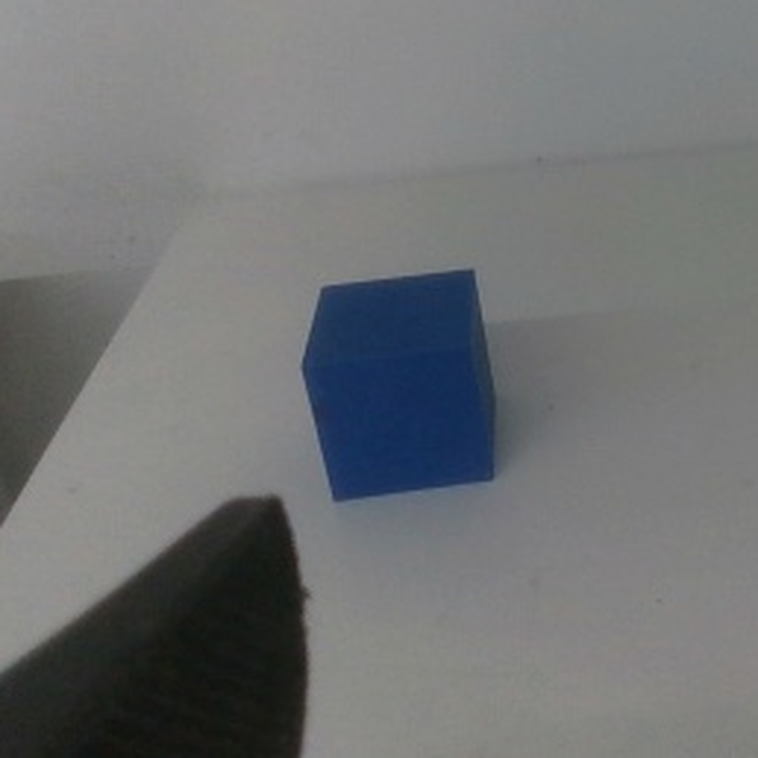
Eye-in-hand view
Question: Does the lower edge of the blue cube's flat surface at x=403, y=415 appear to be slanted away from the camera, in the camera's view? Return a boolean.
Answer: True

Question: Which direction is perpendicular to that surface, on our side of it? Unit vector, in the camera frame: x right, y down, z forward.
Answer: [-0.05, 0.56, -0.83]

